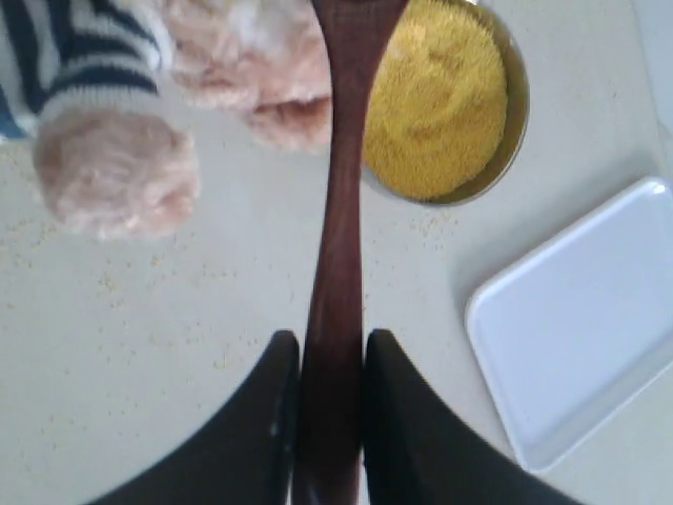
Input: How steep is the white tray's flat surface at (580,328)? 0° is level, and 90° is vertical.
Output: 1°.
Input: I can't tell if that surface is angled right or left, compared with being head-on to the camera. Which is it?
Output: Right.
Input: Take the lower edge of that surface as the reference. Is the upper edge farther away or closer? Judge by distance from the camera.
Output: Closer.
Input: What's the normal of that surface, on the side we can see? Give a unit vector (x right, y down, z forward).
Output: x=0.41, y=0.13, z=-0.90
